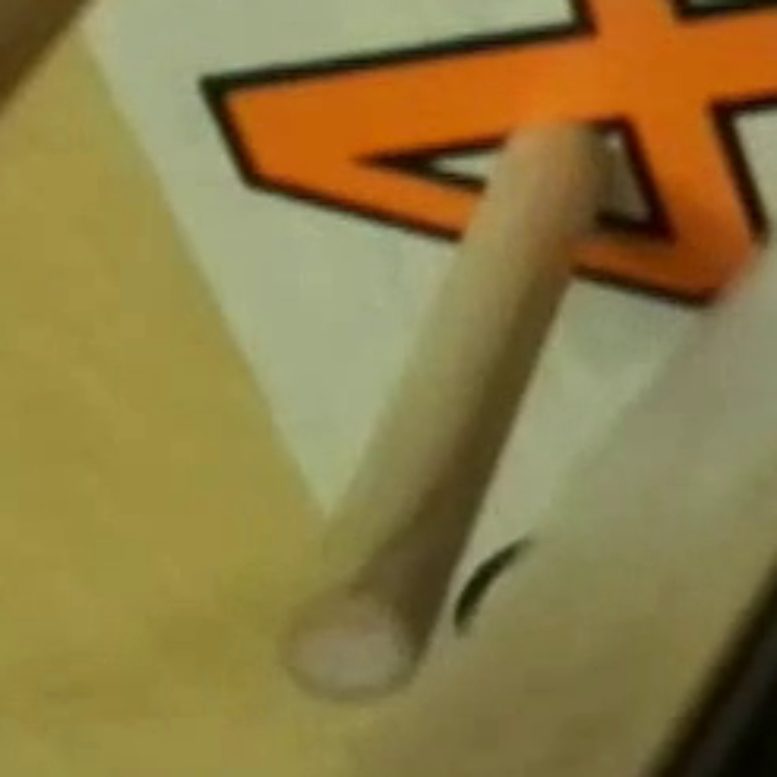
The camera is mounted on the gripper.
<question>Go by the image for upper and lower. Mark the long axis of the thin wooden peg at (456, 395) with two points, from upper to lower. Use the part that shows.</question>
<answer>(568, 119) and (333, 698)</answer>
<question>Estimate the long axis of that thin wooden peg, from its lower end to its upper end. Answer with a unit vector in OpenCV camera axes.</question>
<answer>[0.23, -0.63, 0.74]</answer>
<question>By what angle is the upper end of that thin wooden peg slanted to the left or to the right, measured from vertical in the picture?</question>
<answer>22° right.</answer>
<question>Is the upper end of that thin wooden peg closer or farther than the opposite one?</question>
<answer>Farther.</answer>
